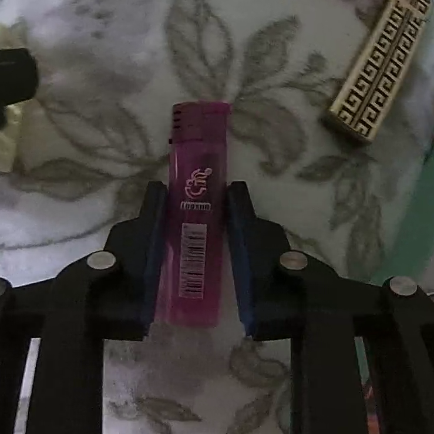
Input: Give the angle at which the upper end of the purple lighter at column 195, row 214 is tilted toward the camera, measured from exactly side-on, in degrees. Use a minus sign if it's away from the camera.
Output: 5
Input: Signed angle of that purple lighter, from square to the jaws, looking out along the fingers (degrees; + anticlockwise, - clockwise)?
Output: -4
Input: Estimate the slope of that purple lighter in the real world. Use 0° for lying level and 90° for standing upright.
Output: 1 degree
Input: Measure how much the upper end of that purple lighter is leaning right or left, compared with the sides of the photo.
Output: right by 4 degrees
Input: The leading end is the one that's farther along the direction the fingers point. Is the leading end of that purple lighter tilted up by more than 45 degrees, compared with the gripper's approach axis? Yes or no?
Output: yes
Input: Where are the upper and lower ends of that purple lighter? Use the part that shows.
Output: column 202, row 101 and column 187, row 326
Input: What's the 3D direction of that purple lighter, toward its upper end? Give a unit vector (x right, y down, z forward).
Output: (0.06, -0.99, -0.09)
